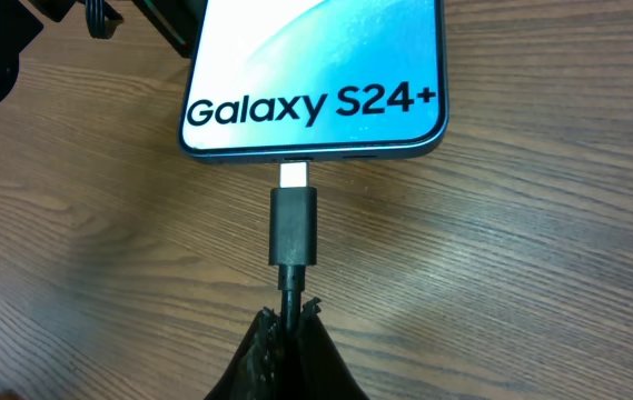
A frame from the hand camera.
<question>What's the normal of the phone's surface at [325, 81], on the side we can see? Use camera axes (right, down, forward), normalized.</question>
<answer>x=-0.20, y=-0.24, z=-0.95</answer>
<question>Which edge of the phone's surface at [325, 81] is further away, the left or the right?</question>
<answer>left</answer>
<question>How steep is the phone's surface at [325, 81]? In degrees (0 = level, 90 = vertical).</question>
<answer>6°</answer>
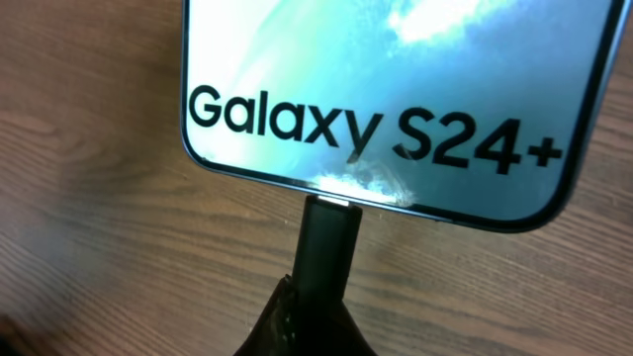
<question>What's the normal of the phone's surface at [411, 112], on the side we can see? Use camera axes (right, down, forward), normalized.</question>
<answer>x=-0.33, y=0.19, z=-0.92</answer>
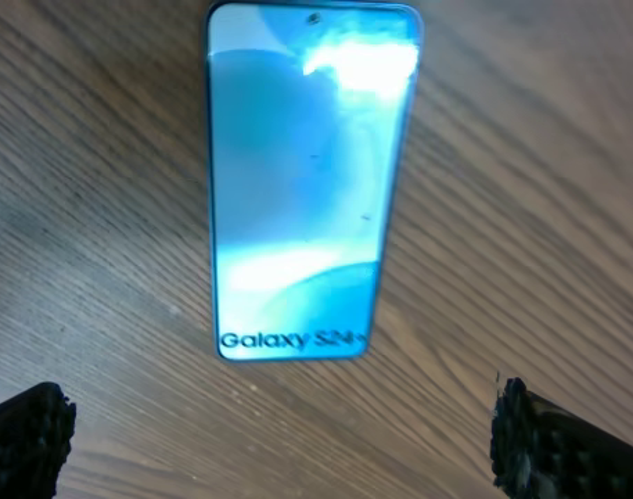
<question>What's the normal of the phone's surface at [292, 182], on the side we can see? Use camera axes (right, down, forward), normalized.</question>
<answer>x=0.14, y=0.45, z=-0.88</answer>
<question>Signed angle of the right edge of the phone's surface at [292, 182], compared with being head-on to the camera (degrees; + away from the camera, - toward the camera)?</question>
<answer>6</answer>
